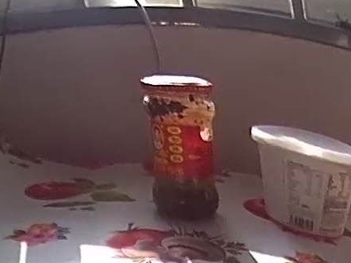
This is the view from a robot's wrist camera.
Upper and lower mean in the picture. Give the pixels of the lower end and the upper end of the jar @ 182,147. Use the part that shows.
184,219 and 176,75
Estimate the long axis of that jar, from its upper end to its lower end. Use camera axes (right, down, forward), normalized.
x=0.00, y=0.98, z=0.19
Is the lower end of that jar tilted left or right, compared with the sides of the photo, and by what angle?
3° right
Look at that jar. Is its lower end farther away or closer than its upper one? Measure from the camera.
Farther away
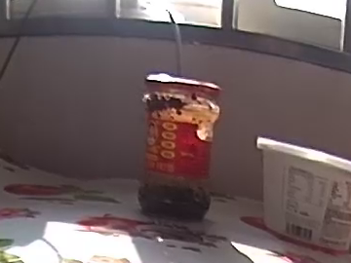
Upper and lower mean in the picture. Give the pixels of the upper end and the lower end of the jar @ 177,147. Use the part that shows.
181,76 and 171,219
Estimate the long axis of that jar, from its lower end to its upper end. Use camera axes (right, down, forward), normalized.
x=0.10, y=-0.99, z=-0.07
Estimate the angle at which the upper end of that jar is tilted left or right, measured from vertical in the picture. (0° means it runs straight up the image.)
4° right
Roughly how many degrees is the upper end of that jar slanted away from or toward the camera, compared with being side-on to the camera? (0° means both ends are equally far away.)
6° toward
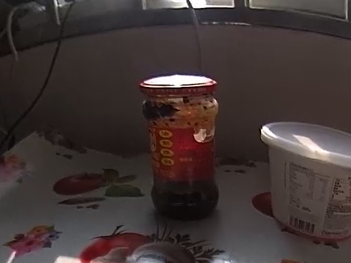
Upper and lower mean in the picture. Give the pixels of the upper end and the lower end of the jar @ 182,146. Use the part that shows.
174,74 and 188,219
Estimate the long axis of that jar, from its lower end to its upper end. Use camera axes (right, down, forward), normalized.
x=-0.08, y=-0.96, z=-0.27
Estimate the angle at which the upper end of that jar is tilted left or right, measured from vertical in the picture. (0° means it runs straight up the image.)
5° left
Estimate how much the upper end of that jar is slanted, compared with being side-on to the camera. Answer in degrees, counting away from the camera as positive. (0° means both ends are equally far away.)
-19
